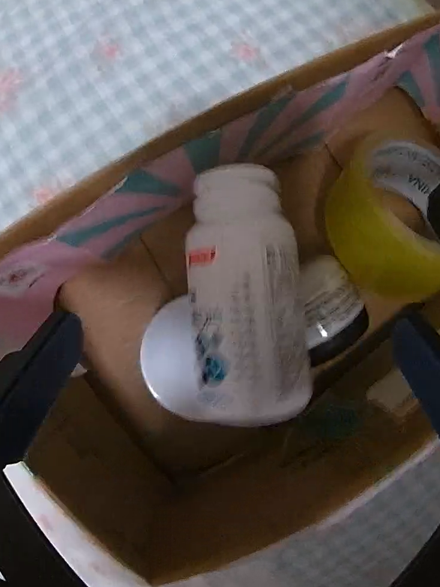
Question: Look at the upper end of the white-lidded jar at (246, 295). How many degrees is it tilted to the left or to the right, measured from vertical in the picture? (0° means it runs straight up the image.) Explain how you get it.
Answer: Ends: upper (238, 164); lower (255, 424)
Result: left by 4°

